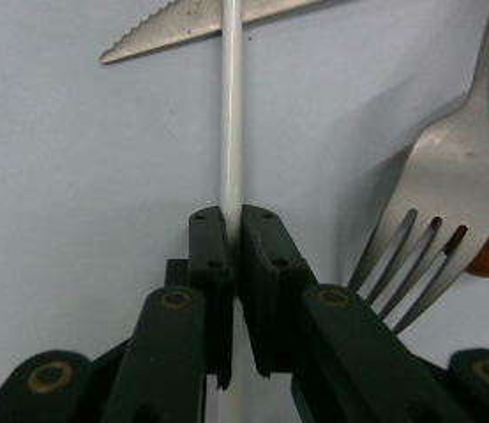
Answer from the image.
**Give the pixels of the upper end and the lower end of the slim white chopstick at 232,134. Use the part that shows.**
234,0 and 230,252

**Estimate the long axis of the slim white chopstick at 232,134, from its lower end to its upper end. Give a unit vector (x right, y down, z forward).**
x=0.02, y=-0.99, z=-0.12

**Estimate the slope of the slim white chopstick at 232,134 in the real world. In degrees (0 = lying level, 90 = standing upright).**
2°

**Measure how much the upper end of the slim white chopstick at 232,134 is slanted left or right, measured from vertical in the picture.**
Right by 1°

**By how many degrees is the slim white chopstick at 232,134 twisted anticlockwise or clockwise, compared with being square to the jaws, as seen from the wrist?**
0°

